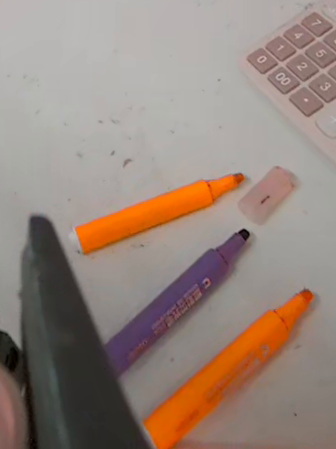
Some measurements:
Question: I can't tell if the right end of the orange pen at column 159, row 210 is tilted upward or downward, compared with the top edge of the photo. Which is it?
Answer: upward

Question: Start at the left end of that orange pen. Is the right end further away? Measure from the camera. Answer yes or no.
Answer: yes

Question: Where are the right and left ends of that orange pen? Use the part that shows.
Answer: column 244, row 177 and column 77, row 242

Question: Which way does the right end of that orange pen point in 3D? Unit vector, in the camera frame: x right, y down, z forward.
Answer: x=0.92, y=-0.37, z=0.16

